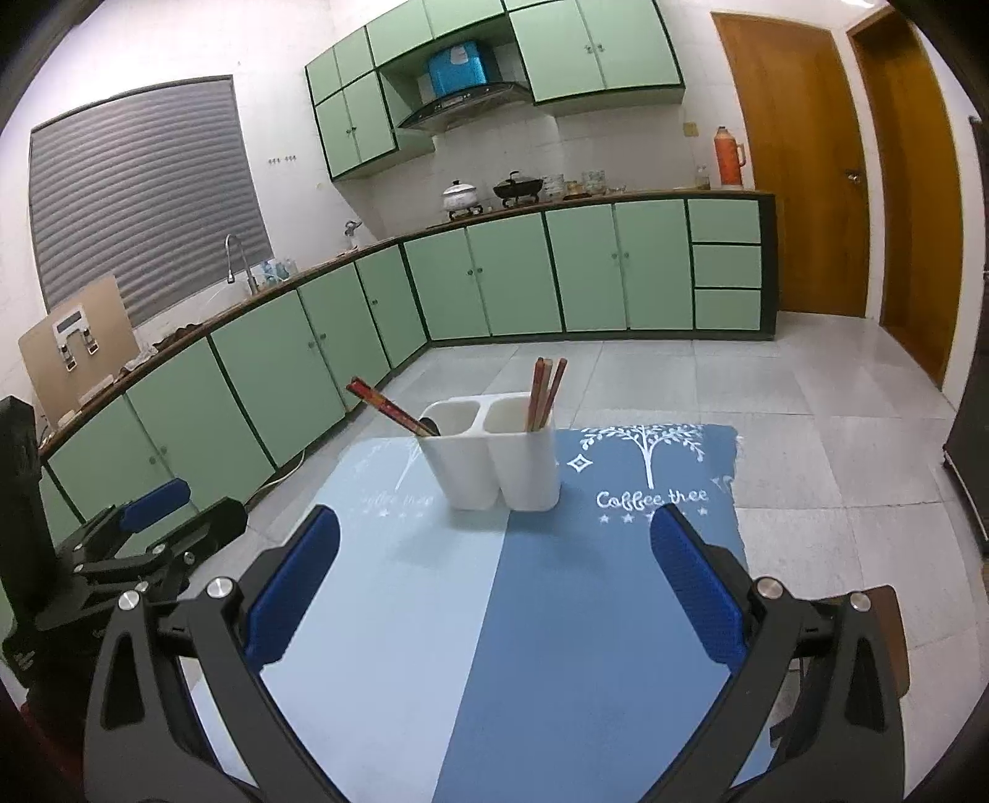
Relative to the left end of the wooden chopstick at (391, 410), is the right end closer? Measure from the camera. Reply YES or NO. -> NO
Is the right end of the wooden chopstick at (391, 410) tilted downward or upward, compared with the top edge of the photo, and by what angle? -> down by 34 deg
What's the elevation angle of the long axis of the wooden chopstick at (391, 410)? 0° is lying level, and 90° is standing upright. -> 60 deg
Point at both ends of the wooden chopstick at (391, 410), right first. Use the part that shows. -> (434, 439) and (350, 381)
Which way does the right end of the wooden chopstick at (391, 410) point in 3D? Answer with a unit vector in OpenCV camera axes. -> [0.57, 0.50, 0.65]
